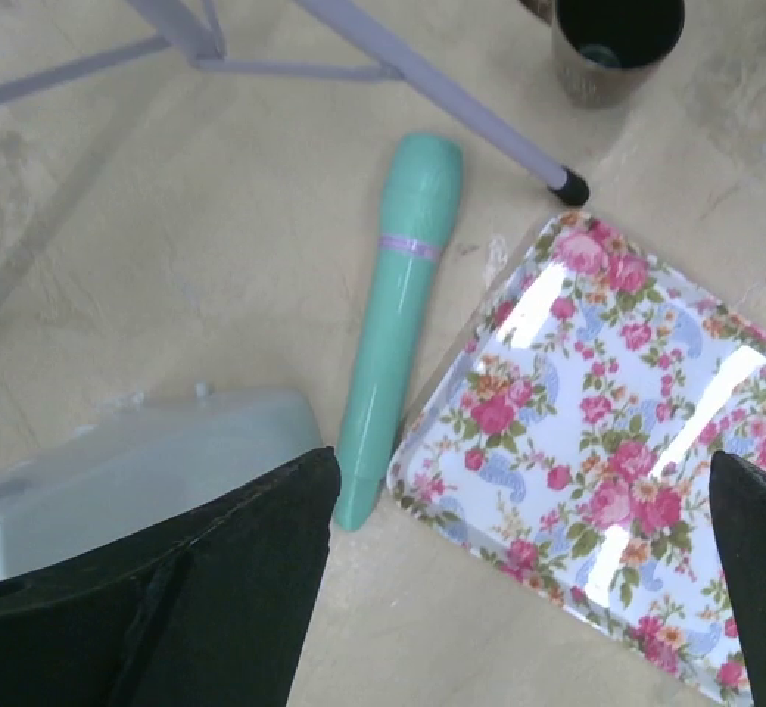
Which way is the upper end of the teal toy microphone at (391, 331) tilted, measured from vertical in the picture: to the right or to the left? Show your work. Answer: Ends: upper (435, 135); lower (348, 529)
Result: To the right
